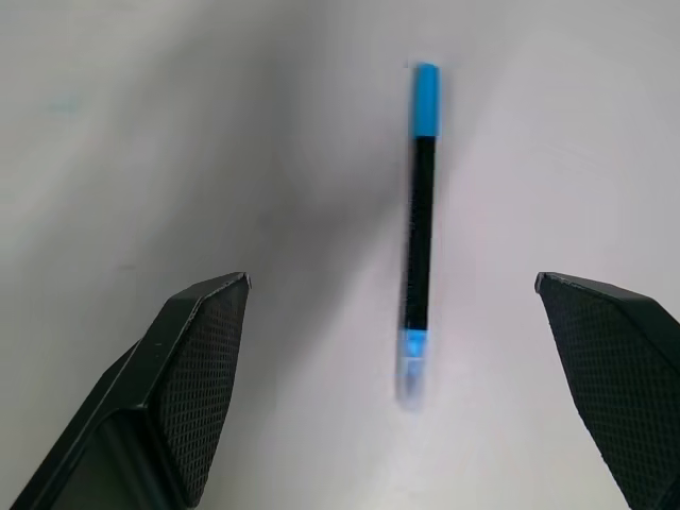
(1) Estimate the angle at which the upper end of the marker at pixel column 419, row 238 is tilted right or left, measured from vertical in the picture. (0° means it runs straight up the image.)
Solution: 3° right
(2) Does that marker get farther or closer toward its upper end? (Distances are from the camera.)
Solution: Farther
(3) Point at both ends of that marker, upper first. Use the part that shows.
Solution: column 428, row 64 and column 409, row 407
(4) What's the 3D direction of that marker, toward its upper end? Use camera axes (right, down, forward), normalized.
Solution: x=0.08, y=-0.99, z=0.11
